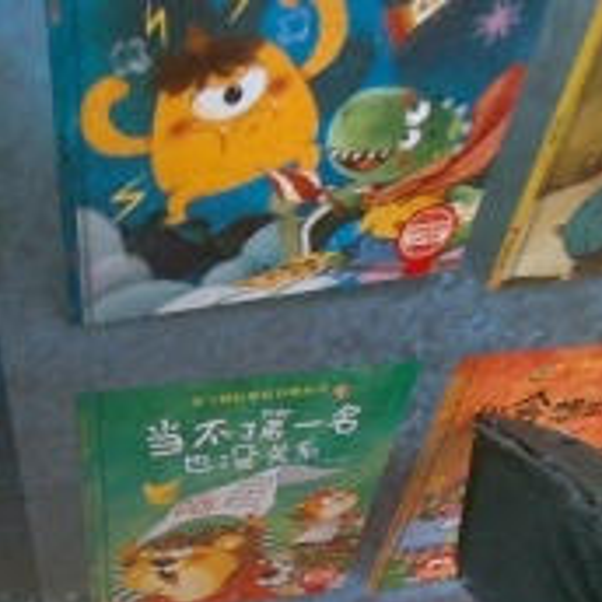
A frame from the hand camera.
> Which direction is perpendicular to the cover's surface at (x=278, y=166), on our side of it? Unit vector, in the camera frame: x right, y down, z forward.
(0.30, 0.54, -0.78)
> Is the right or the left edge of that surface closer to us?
the left edge
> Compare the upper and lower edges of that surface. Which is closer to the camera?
the upper edge
